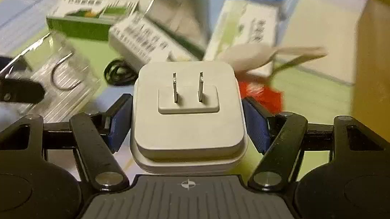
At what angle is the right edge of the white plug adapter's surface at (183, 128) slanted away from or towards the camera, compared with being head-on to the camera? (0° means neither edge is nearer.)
0 degrees.

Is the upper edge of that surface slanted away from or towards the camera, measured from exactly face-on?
Away from the camera.

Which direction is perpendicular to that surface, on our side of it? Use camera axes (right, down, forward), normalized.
[0.03, -0.53, -0.85]

